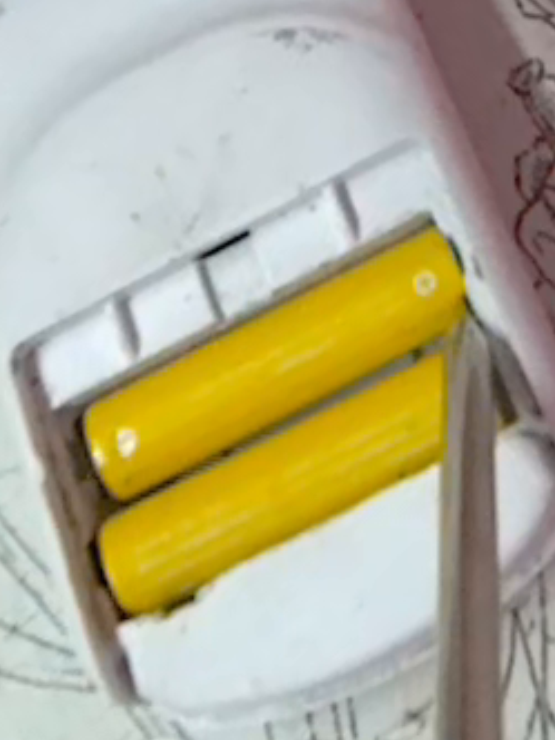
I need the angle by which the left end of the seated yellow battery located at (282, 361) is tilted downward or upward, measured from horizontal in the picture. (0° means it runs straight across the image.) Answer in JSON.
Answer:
{"direction": "down", "degrees": 27}
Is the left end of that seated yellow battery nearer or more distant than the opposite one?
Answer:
more distant
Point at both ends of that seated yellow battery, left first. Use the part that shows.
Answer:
(92, 460) and (462, 268)
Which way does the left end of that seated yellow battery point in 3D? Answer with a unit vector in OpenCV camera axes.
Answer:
x=-0.89, y=0.41, z=0.19
